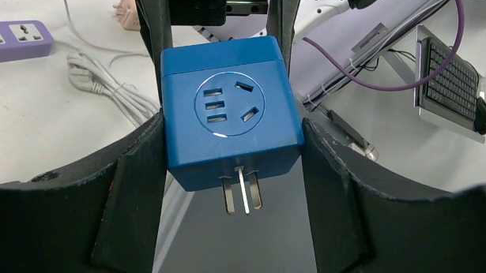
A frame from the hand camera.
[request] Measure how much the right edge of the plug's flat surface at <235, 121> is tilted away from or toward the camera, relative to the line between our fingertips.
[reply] Away by 2 degrees.
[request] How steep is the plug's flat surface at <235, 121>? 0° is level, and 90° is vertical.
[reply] 39 degrees.
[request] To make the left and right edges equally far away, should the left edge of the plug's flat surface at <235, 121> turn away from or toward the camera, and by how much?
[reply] 0 degrees.
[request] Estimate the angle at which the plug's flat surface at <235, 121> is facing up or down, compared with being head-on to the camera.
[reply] Up by 22 degrees.
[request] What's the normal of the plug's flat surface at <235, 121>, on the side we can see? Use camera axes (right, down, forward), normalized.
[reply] (0.02, -0.33, -0.94)
